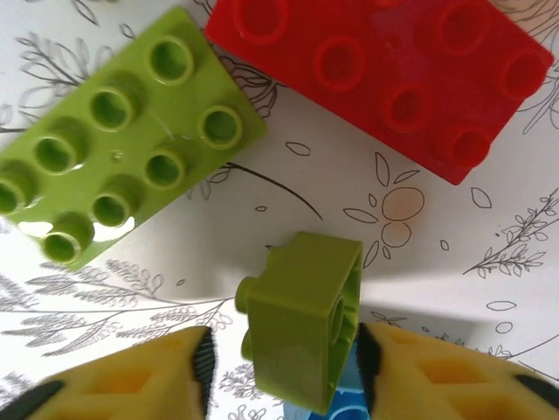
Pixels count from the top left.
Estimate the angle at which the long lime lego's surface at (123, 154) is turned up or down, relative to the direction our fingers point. Up by 2°.
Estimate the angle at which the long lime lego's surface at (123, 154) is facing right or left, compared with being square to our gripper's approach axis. Right by 4°.
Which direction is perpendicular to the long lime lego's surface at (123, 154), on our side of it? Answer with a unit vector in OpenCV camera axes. [0.07, 0.40, -0.91]
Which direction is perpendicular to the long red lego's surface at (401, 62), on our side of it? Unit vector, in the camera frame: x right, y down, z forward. [0.07, 0.40, -0.92]
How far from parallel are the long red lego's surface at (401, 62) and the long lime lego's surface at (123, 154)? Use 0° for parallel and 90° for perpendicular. 0°.
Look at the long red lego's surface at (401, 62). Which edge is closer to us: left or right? Left.
